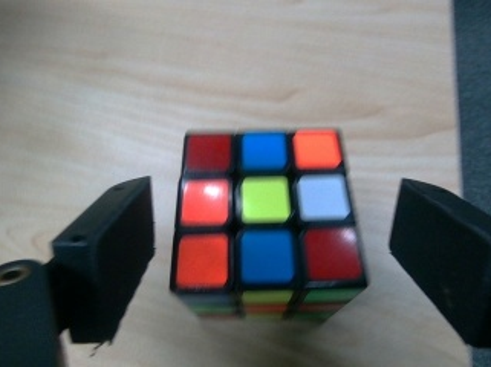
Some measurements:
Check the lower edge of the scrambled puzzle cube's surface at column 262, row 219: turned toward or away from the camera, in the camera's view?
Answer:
toward the camera
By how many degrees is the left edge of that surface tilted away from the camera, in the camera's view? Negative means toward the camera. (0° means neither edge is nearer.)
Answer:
-3
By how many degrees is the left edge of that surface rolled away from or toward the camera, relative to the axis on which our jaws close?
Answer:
2 degrees away from the camera
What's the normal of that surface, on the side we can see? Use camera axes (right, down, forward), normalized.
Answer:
x=0.00, y=-0.49, z=-0.87
